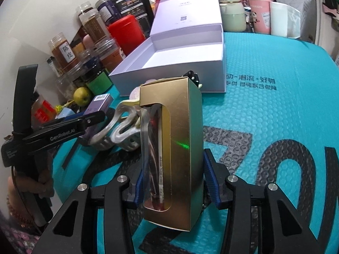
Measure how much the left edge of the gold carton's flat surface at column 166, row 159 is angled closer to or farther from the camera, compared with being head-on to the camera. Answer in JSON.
{"direction": "farther", "degrees": 20}

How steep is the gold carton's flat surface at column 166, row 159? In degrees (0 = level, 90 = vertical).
31 deg

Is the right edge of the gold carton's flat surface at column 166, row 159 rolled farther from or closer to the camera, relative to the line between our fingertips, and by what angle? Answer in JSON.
{"direction": "closer", "degrees": 16}

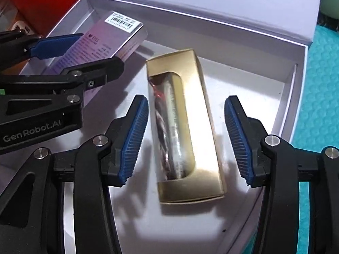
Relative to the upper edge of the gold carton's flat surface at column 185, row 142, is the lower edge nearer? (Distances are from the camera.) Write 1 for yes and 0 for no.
1

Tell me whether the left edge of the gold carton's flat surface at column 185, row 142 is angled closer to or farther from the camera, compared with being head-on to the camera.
farther

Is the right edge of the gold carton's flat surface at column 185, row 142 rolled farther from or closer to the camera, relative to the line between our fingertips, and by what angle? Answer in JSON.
{"direction": "closer", "degrees": 13}

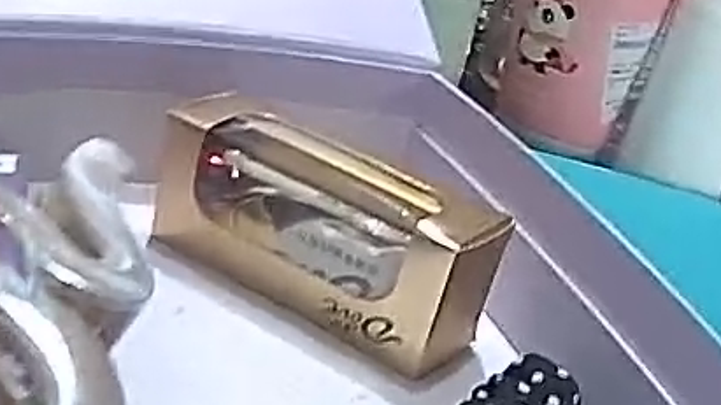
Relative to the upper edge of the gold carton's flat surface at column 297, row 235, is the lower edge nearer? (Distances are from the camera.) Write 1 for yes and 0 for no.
0

